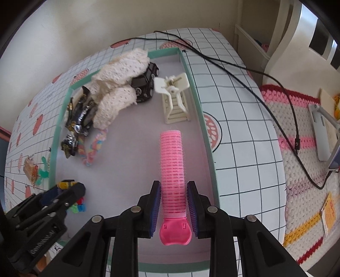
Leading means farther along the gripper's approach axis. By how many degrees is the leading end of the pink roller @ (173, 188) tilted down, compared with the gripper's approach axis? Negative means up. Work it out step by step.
Ends: upper (171, 130); lower (176, 245)
Axis, lower to upper (right, down, forward): x=-0.03, y=-0.94, z=0.35
Fingers: x=0.02, y=-0.17, z=0.99
Result: -60

